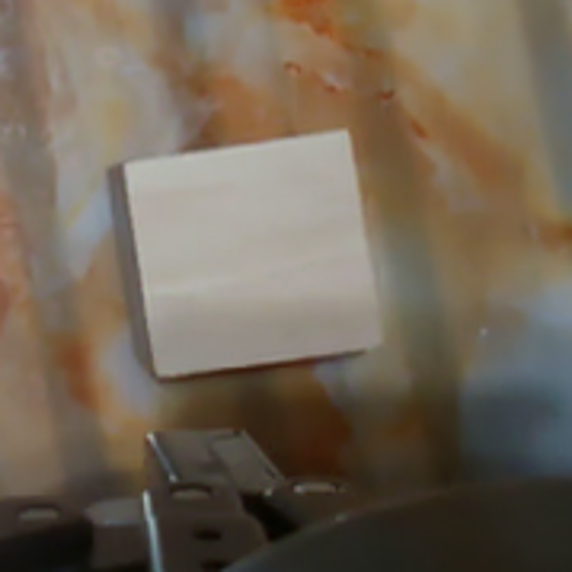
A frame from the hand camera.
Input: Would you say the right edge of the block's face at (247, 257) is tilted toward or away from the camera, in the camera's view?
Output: away
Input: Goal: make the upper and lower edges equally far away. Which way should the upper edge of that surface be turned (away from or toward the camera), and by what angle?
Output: turn it away from the camera by 3°
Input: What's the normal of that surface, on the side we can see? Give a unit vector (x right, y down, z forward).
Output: (0.24, 0.07, -0.97)
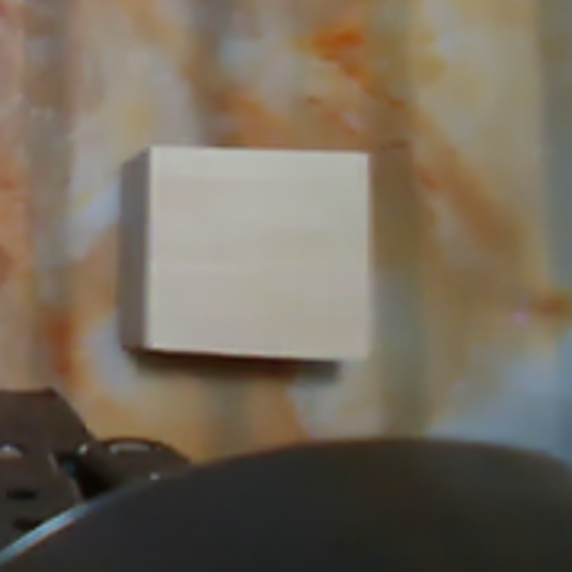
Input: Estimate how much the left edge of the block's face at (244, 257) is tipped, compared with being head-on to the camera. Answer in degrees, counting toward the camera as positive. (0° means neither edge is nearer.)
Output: 14
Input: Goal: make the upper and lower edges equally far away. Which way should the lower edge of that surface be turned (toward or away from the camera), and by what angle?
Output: turn it away from the camera by 1°
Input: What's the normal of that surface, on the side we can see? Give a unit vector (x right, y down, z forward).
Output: (0.27, 0.00, -0.96)
